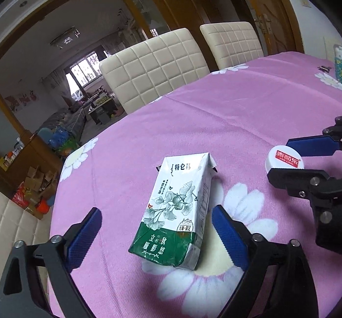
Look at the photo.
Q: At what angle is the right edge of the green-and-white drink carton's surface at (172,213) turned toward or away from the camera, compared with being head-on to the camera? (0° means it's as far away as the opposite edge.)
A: toward by 24 degrees
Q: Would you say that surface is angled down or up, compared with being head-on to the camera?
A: up
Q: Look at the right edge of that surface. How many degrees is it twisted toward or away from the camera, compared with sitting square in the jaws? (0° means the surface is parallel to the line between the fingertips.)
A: toward by 27 degrees
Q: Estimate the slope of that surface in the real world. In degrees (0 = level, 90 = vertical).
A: 3 degrees
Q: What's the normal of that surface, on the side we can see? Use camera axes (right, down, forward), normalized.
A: x=-0.39, y=-0.65, z=-0.65
